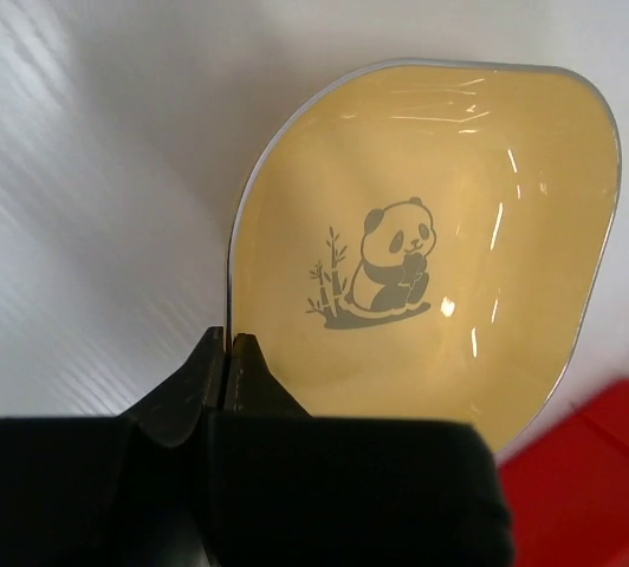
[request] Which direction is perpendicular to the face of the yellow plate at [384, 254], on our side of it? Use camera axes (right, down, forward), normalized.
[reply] [0.35, 0.25, -0.90]
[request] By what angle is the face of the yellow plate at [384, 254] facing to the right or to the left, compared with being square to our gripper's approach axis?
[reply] 16 degrees right.
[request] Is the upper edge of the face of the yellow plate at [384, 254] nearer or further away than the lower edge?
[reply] Nearer.
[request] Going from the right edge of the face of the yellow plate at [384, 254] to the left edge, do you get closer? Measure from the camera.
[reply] Yes.
